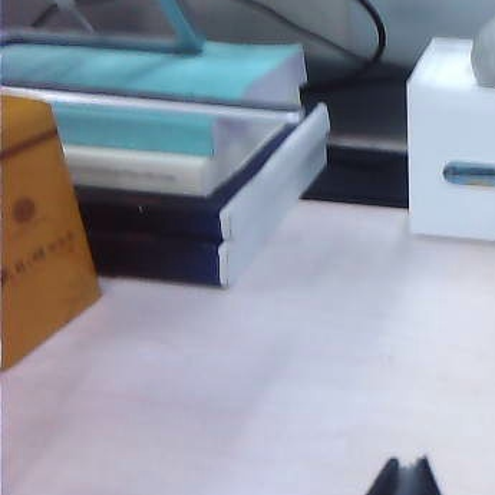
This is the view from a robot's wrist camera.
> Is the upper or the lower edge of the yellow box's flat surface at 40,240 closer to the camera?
the upper edge
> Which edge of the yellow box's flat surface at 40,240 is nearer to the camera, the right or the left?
the left edge
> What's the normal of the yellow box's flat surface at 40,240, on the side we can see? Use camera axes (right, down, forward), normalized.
[0.86, 0.20, -0.47]
